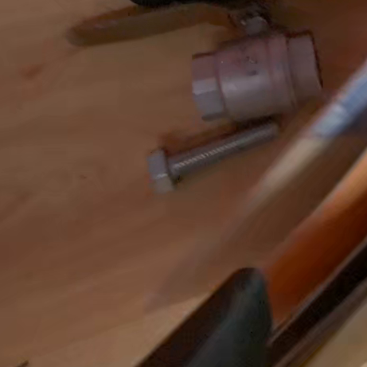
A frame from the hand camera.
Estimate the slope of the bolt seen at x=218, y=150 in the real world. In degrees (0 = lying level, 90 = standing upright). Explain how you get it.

Ends: left x=150, y=178; right x=278, y=125
Axis, right to left (right, down, forward): (-0.93, 0.34, 0.12)
Up: (-0.28, -0.22, -0.93)
Result: 5 degrees

